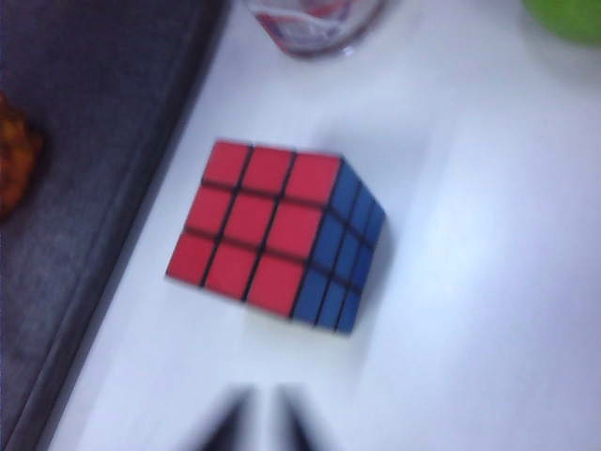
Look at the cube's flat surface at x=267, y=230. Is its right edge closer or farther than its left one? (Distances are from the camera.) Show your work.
Normal (right, down, forward): [-0.41, -0.30, -0.86]
Result: Closer
